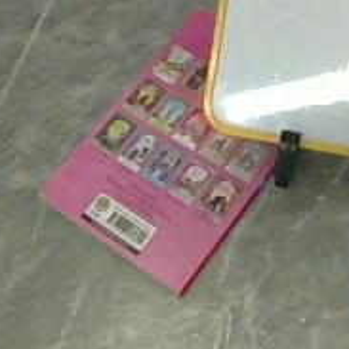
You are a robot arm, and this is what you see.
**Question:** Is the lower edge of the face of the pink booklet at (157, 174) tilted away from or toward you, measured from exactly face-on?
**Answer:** toward me

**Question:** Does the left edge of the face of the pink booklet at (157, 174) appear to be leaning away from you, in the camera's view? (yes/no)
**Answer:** yes

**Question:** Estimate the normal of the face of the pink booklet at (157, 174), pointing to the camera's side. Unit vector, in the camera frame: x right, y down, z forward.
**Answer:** [-0.16, -0.43, -0.89]

